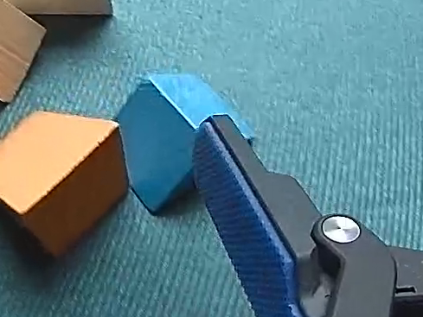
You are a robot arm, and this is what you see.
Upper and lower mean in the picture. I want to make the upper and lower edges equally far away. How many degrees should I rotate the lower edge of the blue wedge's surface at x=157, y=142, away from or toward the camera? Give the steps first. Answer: Normal (right, down, forward): x=-0.50, y=0.09, z=-0.86
Result: Turn it toward the camera by 4 degrees
